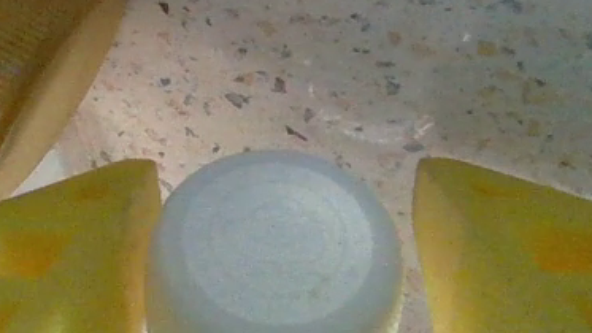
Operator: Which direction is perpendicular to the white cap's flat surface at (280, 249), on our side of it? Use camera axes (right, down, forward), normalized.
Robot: [0.04, -0.51, -0.86]
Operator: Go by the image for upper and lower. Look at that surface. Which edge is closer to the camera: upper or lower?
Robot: The lower edge.
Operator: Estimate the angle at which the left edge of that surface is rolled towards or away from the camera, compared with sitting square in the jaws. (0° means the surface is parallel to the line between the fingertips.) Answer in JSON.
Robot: {"direction": "towards", "degrees": 2}
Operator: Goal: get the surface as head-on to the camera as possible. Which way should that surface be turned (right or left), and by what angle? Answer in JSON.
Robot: {"turn": "left", "degrees": 1}
